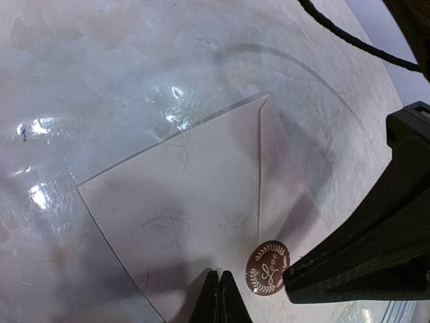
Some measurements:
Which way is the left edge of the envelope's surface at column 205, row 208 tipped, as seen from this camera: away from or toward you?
toward

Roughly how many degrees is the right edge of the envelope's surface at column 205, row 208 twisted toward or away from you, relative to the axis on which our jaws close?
away by 31 degrees

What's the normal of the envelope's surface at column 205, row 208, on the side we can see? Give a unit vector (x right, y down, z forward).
x=0.50, y=-0.22, z=-0.84

